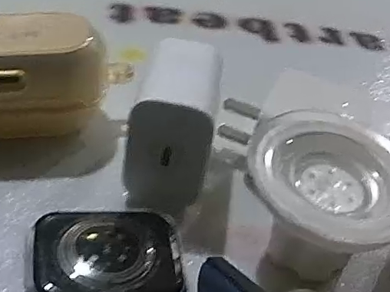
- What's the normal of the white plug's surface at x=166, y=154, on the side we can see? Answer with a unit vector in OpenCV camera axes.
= x=-0.13, y=0.54, z=-0.83
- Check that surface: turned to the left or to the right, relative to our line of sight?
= to the left
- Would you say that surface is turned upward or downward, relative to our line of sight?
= downward
